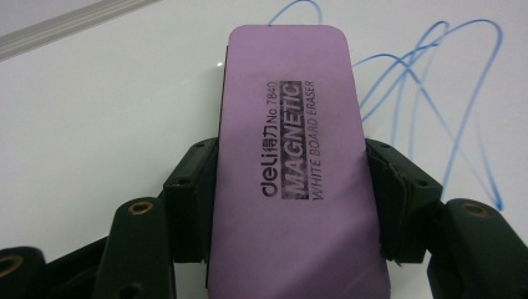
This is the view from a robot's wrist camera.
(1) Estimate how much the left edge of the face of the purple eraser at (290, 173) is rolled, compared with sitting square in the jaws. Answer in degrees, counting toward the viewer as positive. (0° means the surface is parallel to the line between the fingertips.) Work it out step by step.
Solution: Normal (right, down, forward): x=0.02, y=-0.40, z=-0.92
Line between the fingertips: x=1.00, y=0.00, z=0.00
Result: 1
